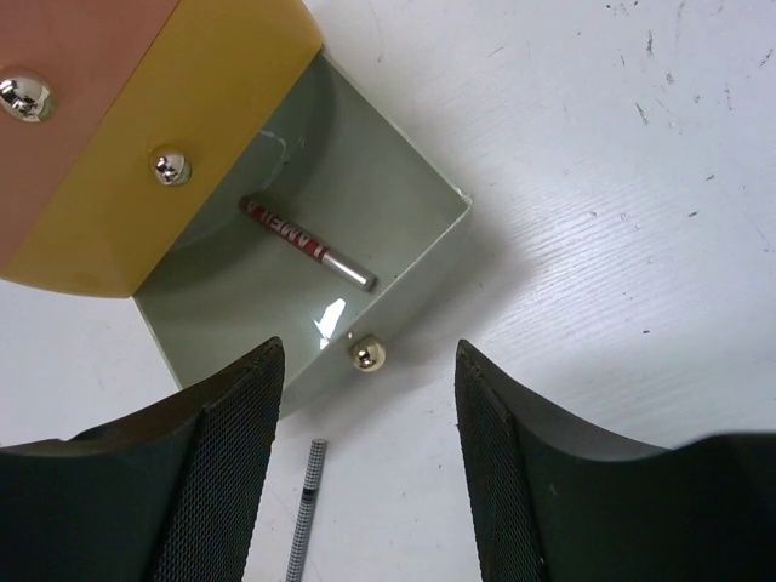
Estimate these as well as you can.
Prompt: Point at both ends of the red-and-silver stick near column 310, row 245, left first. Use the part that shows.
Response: column 241, row 202 and column 375, row 286

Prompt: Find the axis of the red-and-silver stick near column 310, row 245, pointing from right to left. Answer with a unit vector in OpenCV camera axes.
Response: [-0.78, -0.49, 0.38]

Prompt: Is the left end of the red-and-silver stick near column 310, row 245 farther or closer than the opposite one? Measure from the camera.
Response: Farther.

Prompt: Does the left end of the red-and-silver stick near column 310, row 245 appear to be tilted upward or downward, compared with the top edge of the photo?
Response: Up.

